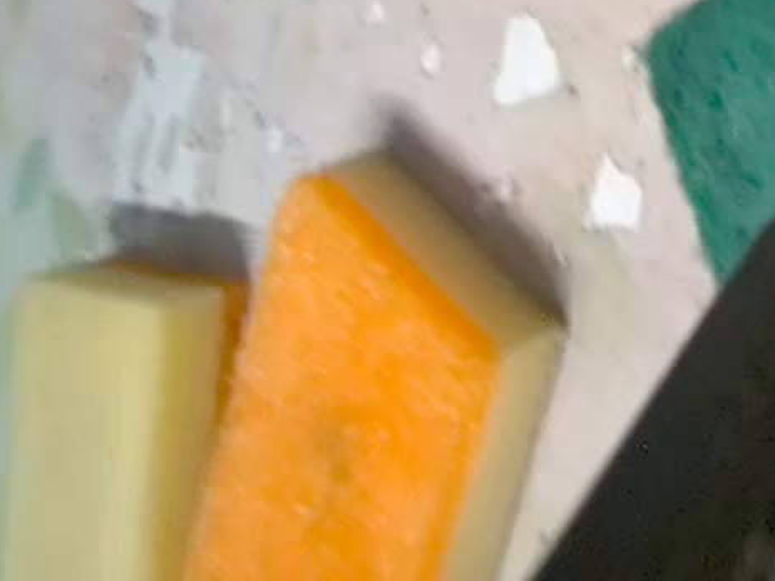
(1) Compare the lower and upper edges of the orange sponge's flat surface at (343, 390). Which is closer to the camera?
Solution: upper
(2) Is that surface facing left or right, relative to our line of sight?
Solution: left
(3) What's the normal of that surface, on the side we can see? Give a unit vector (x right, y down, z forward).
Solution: [-0.83, 0.21, -0.52]
